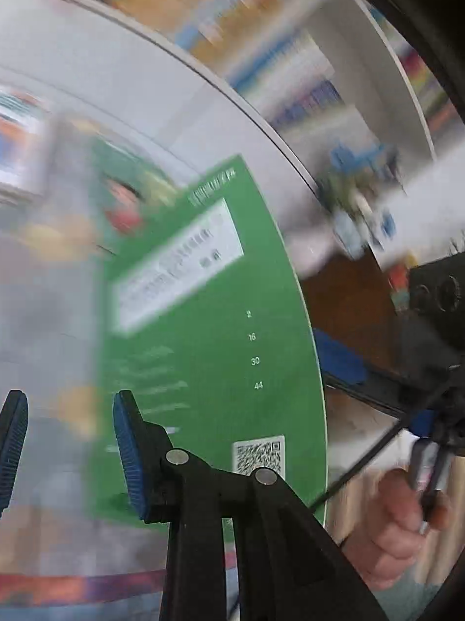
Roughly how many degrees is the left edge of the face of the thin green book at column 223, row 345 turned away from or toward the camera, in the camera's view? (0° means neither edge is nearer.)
Away by 20 degrees
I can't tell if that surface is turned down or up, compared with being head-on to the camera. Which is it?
Up
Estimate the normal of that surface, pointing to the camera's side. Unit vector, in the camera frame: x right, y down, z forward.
(-0.31, -0.35, -0.88)
